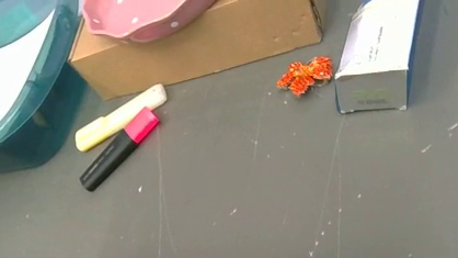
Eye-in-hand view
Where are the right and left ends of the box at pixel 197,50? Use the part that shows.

326,20 and 75,79

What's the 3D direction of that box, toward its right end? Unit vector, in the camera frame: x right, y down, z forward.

x=0.91, y=-0.10, z=-0.39

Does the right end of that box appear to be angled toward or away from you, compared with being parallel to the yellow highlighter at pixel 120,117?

Toward me

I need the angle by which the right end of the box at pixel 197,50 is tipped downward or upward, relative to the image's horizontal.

13° upward

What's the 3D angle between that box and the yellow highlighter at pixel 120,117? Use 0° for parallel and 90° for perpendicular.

24°

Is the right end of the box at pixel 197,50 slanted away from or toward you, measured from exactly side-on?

Toward me

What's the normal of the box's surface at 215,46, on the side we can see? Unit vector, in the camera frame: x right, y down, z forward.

x=-0.16, y=0.76, z=-0.63

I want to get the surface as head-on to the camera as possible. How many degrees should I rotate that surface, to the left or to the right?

Turn it 13° to the right

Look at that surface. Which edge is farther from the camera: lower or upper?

The lower edge

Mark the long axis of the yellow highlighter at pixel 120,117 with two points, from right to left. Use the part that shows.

164,89 and 75,145

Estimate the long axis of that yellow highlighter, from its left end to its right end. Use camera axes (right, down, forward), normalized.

x=0.87, y=-0.46, z=-0.17

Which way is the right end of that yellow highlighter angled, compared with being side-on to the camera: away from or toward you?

Toward me

